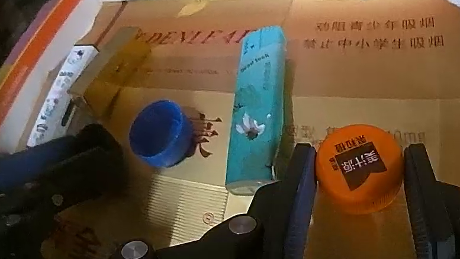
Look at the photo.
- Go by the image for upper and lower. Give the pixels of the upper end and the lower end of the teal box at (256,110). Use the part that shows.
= (265,24) and (251,196)
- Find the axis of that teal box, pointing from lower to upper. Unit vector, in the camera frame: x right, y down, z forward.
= [0.11, -0.86, 0.49]
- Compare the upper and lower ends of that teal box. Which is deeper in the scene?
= The upper end.
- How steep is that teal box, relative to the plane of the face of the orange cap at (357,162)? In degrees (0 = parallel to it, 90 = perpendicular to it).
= 2°.
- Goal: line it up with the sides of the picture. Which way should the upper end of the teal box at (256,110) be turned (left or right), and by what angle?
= Turn it 5° left.
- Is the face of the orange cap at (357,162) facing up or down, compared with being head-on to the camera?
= Up.
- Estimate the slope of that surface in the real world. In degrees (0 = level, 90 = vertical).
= 2°.
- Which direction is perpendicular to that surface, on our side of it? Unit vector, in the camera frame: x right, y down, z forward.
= [-0.31, -0.52, -0.79]
